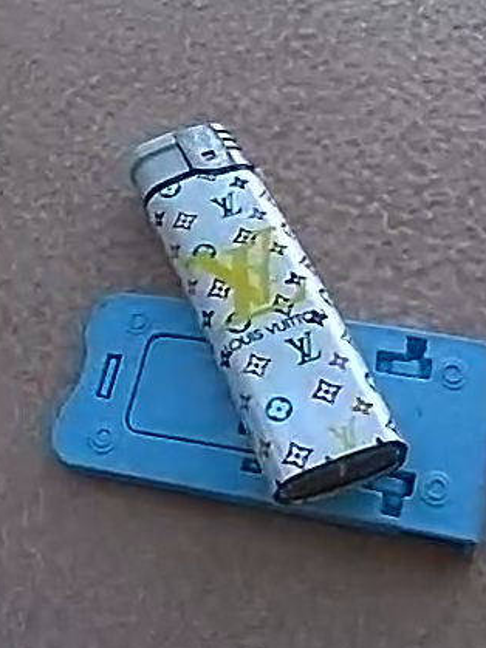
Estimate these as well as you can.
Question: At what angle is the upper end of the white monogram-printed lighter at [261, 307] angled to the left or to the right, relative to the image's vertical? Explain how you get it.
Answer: Ends: upper [164, 129]; lower [346, 491]
Result: left by 27 degrees

